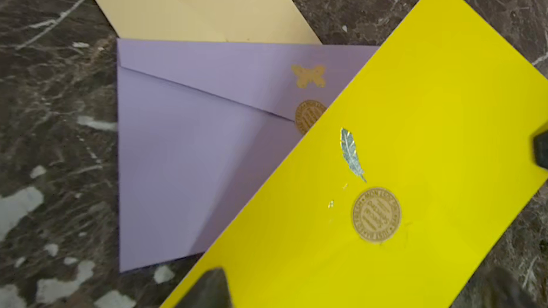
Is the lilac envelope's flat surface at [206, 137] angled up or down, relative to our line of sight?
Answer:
Up
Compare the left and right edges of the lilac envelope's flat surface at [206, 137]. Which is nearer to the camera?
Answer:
The left edge
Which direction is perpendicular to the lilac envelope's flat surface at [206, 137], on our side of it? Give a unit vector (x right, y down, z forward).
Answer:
[0.31, -0.22, -0.93]
